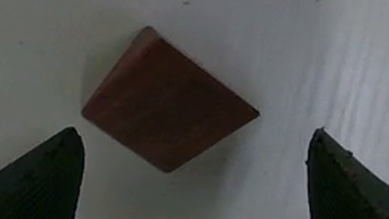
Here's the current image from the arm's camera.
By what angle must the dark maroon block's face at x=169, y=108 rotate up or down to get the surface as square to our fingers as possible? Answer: turn it down by 18 degrees
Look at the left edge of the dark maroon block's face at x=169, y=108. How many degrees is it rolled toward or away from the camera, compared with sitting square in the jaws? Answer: away from the camera by 3 degrees
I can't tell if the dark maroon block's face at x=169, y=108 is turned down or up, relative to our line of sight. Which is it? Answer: down
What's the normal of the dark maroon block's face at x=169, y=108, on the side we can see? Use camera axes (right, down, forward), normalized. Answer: (-0.10, 0.59, -0.80)
